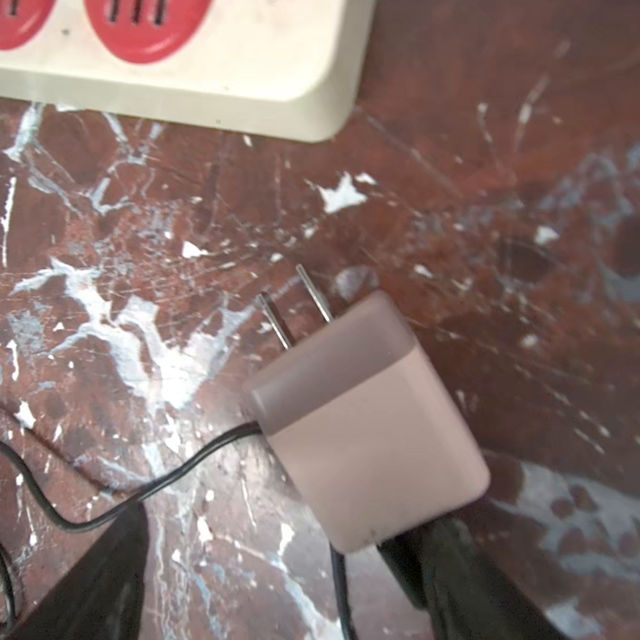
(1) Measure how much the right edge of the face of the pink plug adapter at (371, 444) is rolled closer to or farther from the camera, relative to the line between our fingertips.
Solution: 14° closer to the camera.
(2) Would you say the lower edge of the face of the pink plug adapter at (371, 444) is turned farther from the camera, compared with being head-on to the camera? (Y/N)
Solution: Y
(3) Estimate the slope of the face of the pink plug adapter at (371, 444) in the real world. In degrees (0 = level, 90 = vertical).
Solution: 4°.
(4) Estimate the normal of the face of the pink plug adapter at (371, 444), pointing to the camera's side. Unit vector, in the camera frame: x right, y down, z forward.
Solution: (-0.15, 0.18, -0.97)
